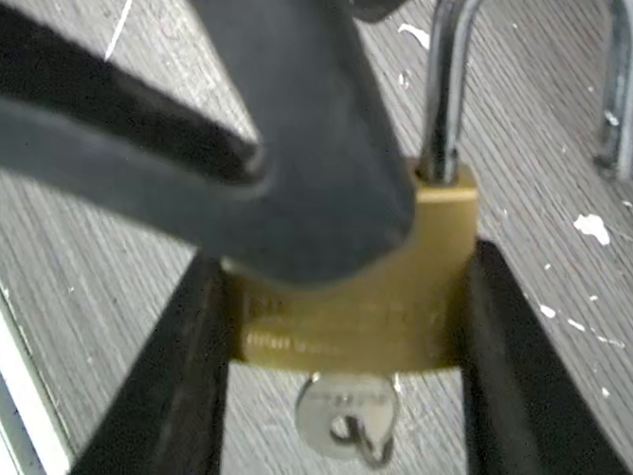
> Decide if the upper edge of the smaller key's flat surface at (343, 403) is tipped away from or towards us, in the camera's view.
towards
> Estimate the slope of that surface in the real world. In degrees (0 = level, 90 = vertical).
22 degrees
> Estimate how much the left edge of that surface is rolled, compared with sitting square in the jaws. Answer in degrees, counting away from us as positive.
-2
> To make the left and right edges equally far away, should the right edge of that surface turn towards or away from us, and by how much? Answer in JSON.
{"turn": "towards", "degrees": 4}
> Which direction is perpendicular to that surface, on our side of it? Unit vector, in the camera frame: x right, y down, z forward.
[0.00, 0.63, -0.78]
